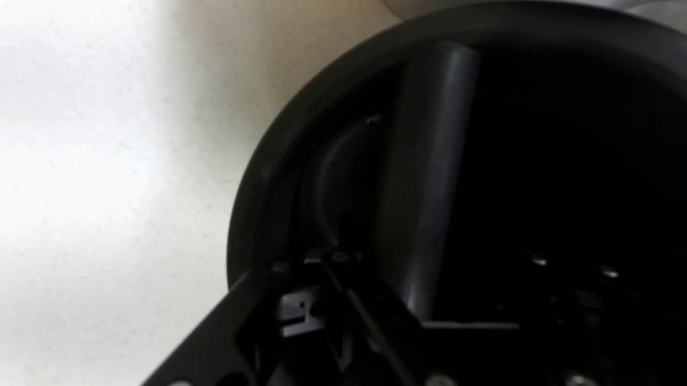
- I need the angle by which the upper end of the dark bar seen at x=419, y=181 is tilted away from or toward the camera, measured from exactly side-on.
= 11 degrees toward the camera
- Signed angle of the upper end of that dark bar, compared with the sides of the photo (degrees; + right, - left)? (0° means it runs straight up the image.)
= 7
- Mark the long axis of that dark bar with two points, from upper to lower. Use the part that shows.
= x=436, y=41 and x=402, y=316
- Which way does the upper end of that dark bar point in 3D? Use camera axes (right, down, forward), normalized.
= x=0.08, y=-0.97, z=-0.22
